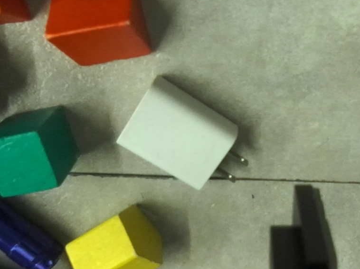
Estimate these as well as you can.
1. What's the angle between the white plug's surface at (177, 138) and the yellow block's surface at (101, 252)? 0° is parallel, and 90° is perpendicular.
34 degrees
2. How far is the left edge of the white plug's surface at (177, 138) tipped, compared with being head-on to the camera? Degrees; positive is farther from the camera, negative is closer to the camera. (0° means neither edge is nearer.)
7
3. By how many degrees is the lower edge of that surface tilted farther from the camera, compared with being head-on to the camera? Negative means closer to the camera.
21
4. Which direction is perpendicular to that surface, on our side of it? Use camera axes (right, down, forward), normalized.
(-0.11, 0.35, -0.93)
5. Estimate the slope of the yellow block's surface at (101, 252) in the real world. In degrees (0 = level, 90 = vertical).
34 degrees
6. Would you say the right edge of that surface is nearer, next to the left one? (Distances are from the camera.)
yes
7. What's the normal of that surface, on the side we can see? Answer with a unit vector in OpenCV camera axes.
(-0.42, -0.14, -0.89)
